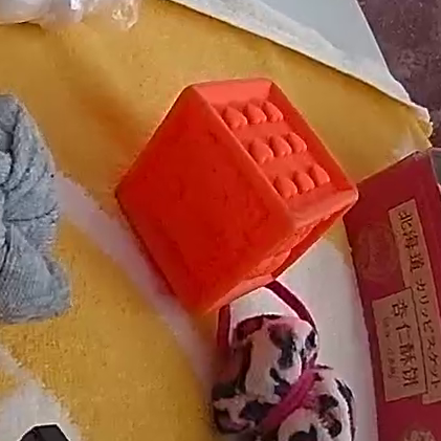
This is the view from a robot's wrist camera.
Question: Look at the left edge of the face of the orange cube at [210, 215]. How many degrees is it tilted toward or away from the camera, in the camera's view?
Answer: away by 34°

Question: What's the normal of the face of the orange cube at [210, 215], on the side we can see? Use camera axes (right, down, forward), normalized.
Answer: (-0.52, 0.23, -0.82)

